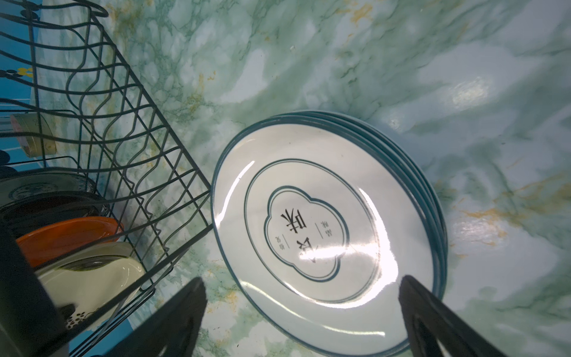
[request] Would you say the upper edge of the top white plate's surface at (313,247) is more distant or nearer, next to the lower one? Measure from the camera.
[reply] nearer
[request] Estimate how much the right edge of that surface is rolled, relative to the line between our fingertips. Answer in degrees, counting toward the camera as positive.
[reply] 29
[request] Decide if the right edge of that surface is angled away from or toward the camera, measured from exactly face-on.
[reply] toward the camera
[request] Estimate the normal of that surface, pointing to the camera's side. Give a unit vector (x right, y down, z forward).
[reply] (-0.53, 0.29, -0.79)
